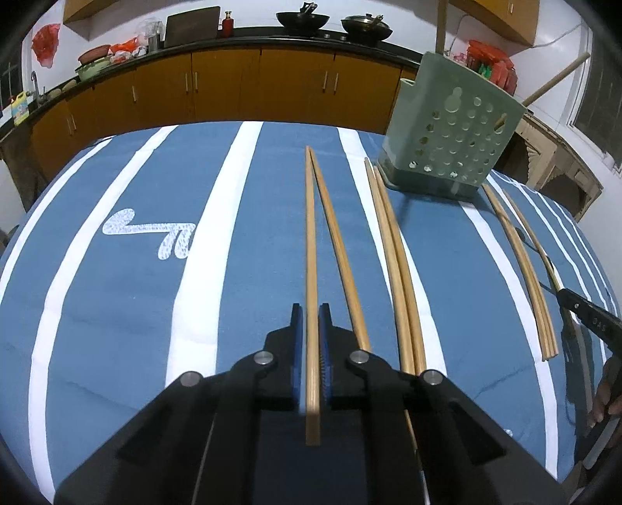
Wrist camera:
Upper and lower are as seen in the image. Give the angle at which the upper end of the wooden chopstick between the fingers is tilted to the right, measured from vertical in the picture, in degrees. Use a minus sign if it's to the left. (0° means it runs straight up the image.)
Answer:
-1
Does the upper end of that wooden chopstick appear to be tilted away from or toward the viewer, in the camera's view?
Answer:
Away from the viewer
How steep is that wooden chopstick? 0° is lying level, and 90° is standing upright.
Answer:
1°
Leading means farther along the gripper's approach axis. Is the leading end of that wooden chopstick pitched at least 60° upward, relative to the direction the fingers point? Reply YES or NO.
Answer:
NO
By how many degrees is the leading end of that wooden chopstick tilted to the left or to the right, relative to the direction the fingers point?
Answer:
To the left by 1°
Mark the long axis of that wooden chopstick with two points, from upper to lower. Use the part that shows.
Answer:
x=308, y=146 and x=314, y=445
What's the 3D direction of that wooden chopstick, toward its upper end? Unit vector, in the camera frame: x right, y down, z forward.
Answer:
[-0.02, -0.77, 0.64]
